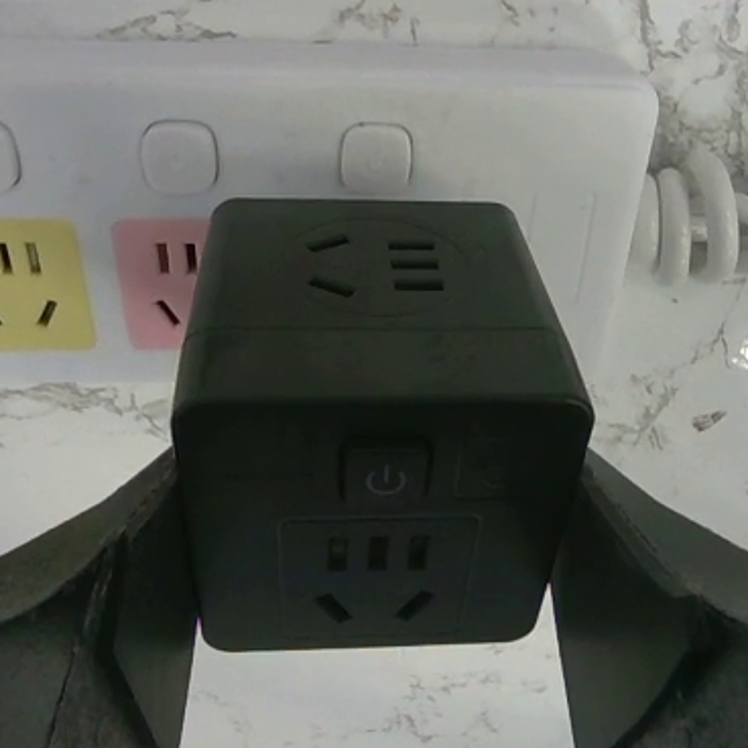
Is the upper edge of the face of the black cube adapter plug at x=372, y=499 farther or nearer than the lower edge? Nearer
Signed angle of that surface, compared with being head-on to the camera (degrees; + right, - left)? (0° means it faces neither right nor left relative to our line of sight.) 4
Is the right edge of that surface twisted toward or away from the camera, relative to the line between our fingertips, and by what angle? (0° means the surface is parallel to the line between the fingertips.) 4° away
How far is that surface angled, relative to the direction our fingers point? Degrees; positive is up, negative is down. 15
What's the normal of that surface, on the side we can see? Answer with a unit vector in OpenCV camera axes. [0.05, 0.59, -0.80]
